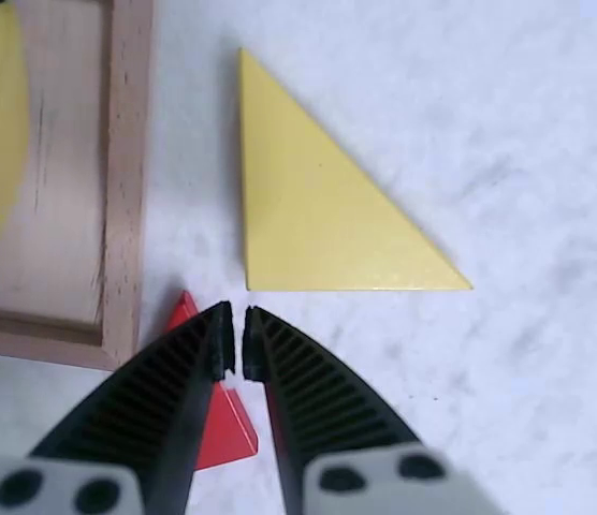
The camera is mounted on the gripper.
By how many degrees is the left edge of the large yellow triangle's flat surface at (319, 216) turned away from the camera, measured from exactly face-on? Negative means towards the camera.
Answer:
-6
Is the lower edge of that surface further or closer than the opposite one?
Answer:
further
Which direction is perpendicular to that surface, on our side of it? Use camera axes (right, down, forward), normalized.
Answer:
[0.06, 0.35, -0.93]
